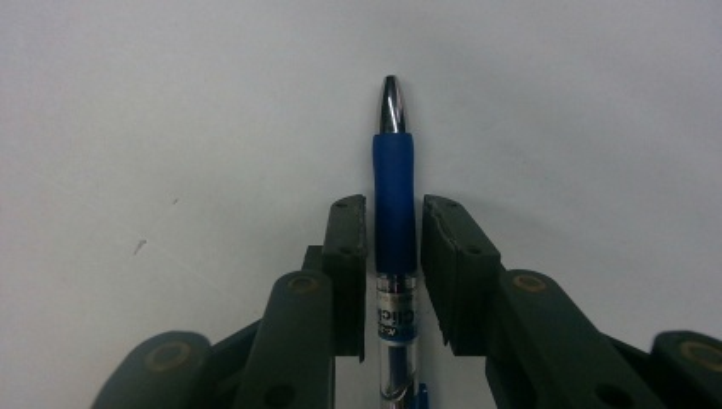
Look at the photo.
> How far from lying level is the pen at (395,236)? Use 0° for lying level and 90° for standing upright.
1 degree
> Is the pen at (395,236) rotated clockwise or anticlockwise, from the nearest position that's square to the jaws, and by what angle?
anticlockwise by 2 degrees
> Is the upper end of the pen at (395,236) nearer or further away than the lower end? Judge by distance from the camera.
nearer
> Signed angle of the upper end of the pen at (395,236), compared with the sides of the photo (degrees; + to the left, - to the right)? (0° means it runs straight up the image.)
1
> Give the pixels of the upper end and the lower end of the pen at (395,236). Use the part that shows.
(392,75) and (398,408)
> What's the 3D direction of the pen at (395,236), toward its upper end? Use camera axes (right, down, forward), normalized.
(-0.03, -0.99, -0.14)
